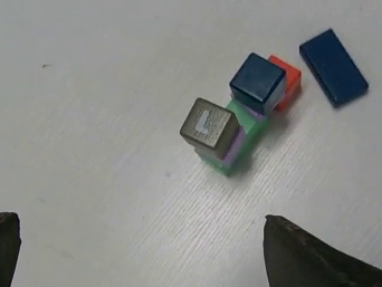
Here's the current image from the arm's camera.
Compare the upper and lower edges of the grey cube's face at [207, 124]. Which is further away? Upper.
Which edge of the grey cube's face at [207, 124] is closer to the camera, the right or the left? Right.
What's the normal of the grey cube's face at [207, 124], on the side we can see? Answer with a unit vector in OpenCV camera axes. [-0.21, -0.22, -0.95]
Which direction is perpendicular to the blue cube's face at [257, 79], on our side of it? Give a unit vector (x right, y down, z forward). [-0.21, -0.24, -0.95]
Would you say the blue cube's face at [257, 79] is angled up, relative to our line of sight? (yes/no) Yes.
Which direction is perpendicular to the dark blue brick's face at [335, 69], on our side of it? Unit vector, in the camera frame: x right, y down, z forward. [-0.19, -0.22, -0.96]
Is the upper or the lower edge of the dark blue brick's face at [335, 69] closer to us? Lower.
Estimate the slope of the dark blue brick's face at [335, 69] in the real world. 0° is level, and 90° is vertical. 2°.
